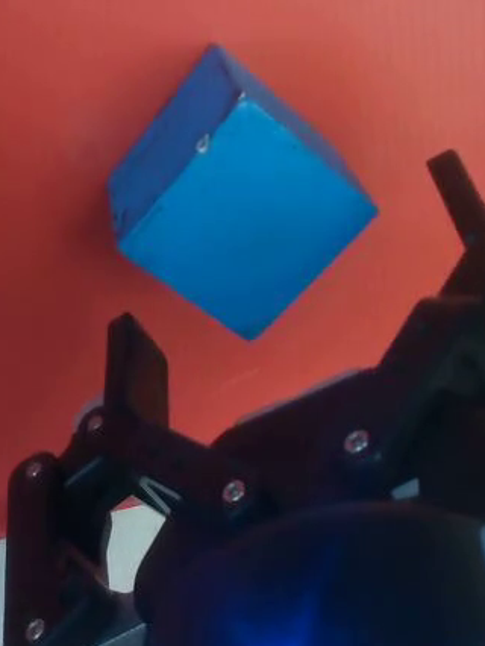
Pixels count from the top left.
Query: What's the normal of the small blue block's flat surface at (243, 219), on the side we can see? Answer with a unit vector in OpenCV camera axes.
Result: (0.17, 0.54, -0.82)
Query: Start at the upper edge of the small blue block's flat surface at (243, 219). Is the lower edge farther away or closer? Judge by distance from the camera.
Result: Farther away
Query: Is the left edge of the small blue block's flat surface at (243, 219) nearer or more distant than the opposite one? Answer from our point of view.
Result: Nearer
